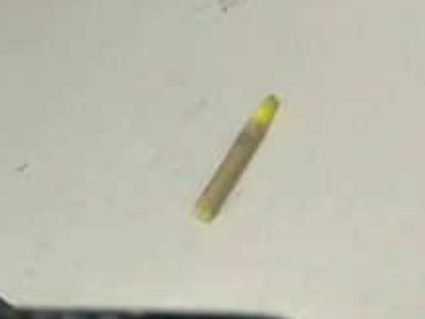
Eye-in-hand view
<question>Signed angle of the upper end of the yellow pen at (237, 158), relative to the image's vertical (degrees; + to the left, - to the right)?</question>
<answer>-31</answer>
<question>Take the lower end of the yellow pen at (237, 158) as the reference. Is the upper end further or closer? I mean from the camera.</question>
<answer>further</answer>
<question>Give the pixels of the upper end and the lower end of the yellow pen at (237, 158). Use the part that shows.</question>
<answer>(274, 96) and (200, 219)</answer>
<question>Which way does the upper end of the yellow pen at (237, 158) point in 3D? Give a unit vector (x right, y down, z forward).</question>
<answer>x=0.45, y=-0.77, z=0.45</answer>
